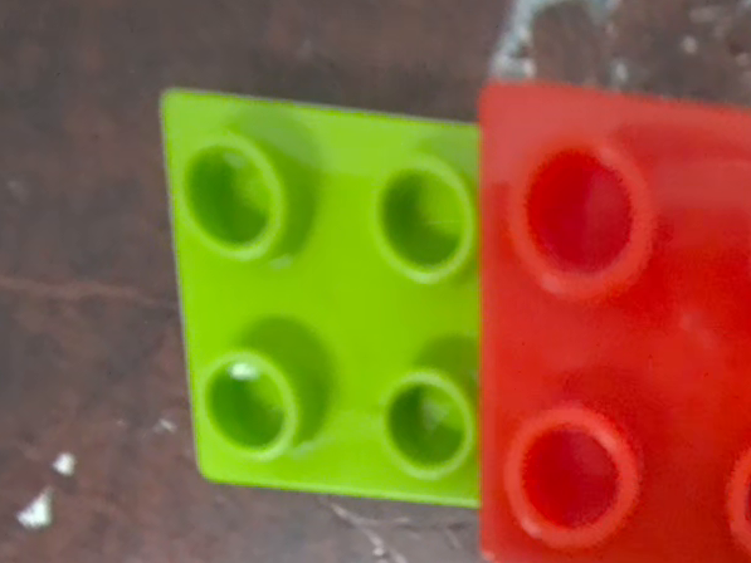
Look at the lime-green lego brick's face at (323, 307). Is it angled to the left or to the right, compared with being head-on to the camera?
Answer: Left
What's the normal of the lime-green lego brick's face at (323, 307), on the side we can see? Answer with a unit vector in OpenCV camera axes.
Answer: (-0.36, -0.01, -0.93)
